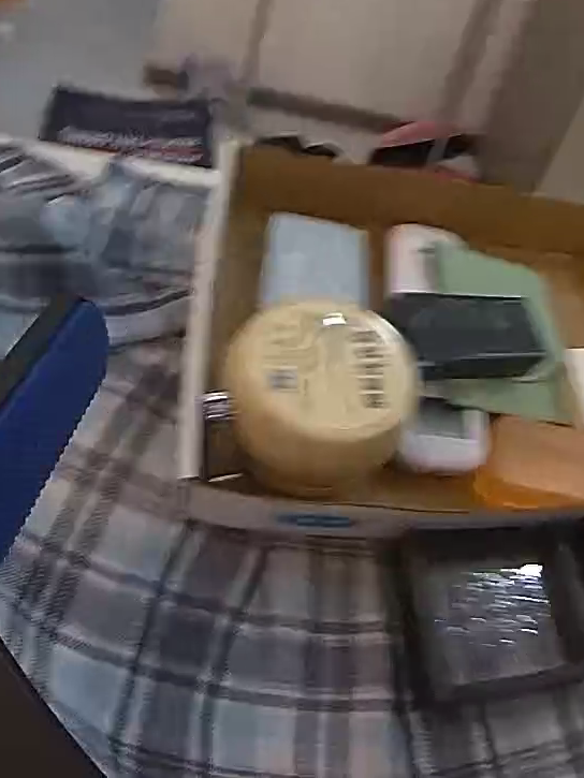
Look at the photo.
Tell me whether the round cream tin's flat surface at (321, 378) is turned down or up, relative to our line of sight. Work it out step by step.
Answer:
Normal (right, down, forward): x=0.19, y=-0.52, z=-0.83
Result: Up
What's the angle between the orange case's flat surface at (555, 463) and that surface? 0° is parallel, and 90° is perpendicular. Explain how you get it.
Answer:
Normal (right, down, forward): x=0.18, y=-0.53, z=-0.83
Other normal: x=0.19, y=-0.52, z=-0.83
Result: 1°
